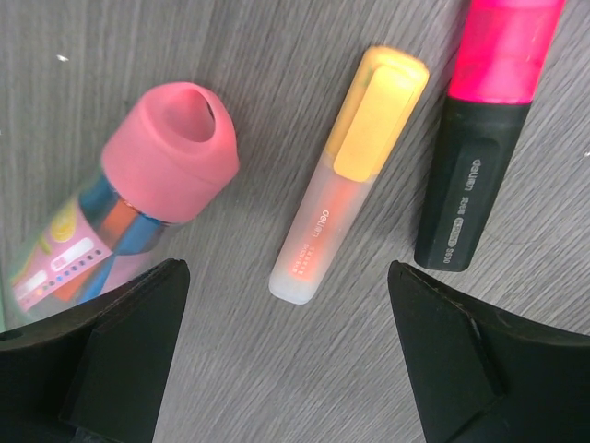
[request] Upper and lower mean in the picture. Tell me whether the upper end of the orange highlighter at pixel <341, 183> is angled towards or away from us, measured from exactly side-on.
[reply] towards
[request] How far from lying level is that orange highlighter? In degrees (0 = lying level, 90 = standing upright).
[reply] 2°
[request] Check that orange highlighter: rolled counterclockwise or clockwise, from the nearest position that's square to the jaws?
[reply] CW
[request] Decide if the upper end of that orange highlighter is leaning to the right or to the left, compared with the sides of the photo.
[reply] right
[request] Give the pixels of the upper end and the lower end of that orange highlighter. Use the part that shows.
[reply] <401, 51> and <285, 302>
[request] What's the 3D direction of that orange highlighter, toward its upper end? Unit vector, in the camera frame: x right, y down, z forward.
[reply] (0.32, -0.77, -0.55)
